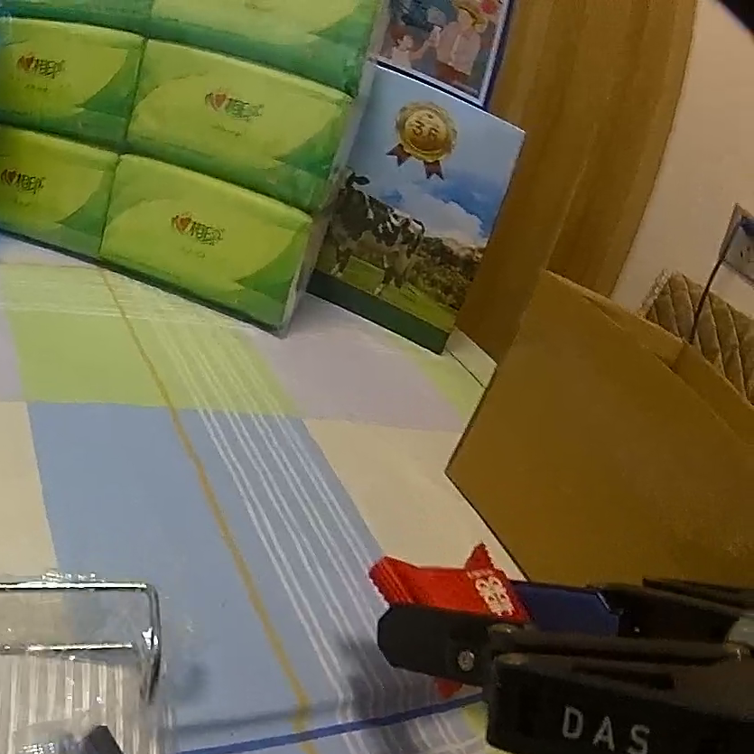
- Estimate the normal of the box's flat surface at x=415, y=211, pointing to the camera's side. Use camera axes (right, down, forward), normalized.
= (-0.07, 0.34, -0.94)
